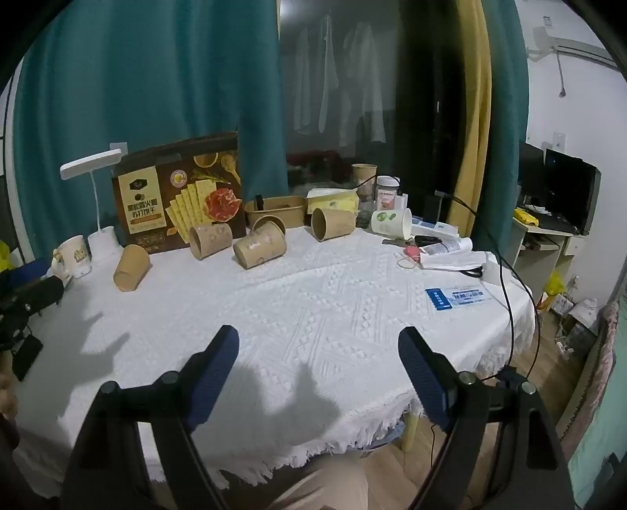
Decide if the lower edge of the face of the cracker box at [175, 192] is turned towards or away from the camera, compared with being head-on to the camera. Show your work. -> Normal (right, down, forward): [0.31, 0.43, -0.85]
Result: Away from the camera.
